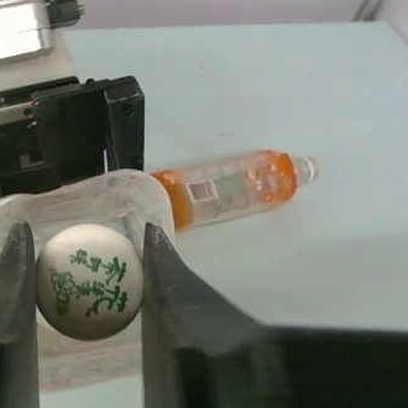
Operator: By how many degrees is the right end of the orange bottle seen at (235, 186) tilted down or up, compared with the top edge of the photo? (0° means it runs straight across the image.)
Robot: up by 14°
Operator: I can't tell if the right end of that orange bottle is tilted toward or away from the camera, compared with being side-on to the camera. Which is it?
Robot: away from the camera
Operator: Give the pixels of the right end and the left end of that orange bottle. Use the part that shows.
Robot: (316, 166) and (160, 205)
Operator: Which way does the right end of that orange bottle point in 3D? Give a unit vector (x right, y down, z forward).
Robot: [0.87, -0.23, 0.43]
